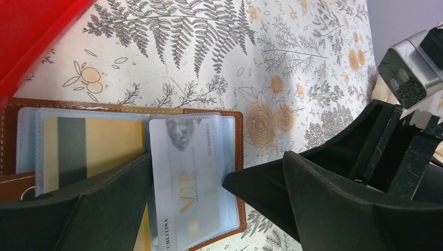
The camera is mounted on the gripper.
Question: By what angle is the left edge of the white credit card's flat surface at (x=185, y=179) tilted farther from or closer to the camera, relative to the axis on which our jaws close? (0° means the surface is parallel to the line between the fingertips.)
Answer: 41 degrees closer.

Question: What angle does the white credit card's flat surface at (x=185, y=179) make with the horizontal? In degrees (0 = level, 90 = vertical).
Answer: 4 degrees.

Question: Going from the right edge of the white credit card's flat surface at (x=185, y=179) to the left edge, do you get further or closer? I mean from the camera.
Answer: Closer.

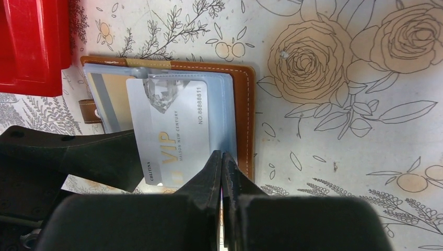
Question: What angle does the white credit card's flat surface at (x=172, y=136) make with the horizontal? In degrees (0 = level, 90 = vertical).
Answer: 15 degrees.

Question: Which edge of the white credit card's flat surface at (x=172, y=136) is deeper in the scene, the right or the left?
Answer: Left.

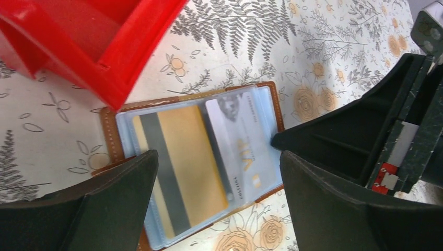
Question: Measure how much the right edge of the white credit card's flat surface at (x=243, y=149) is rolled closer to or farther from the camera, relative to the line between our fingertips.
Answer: 31 degrees farther.

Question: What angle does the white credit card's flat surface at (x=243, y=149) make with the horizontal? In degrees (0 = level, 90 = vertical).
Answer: 2 degrees.

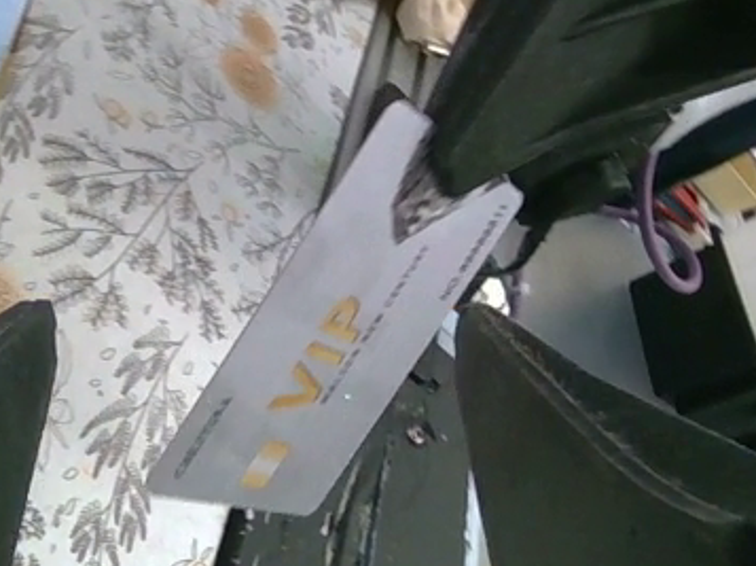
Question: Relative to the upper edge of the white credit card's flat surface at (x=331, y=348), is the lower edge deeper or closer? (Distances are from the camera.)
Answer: Deeper.

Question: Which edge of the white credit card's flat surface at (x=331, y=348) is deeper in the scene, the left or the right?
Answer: Right.

